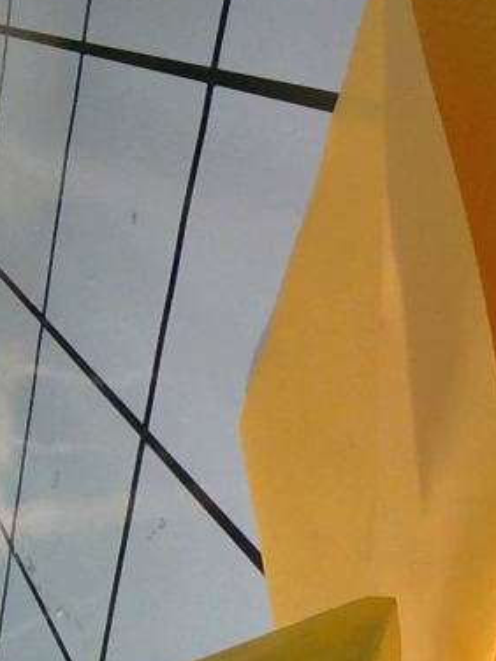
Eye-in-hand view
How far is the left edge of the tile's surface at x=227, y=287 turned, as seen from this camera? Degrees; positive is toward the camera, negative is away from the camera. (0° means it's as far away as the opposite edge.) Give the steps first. Normal (right, down, forward): [-0.86, -0.05, -0.51]
Result: -61
